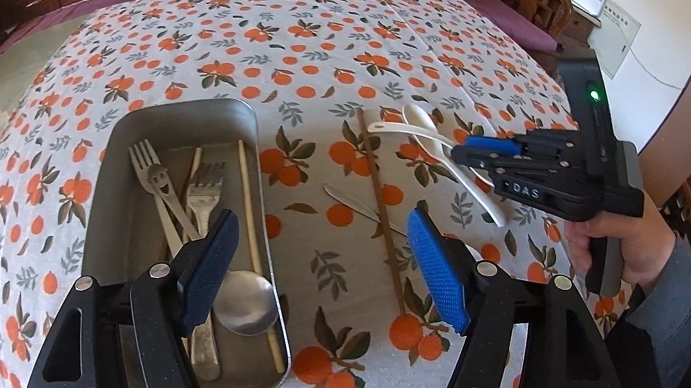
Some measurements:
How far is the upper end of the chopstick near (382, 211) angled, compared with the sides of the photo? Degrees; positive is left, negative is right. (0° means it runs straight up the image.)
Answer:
12
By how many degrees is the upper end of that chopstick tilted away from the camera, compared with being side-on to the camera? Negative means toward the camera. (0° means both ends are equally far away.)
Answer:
28
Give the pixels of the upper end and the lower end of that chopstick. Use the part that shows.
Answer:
(358, 107) and (402, 314)
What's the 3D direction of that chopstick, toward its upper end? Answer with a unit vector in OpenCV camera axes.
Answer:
x=-0.13, y=-0.87, z=0.48
